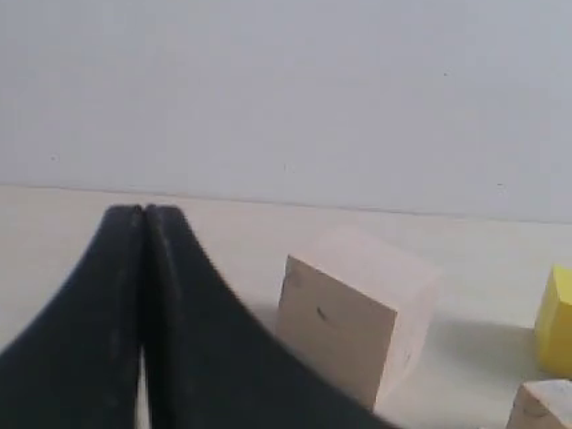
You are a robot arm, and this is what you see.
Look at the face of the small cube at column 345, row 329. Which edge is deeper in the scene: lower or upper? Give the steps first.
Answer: Normal (right, down, forward): x=-0.56, y=0.28, z=-0.78
Result: the lower edge
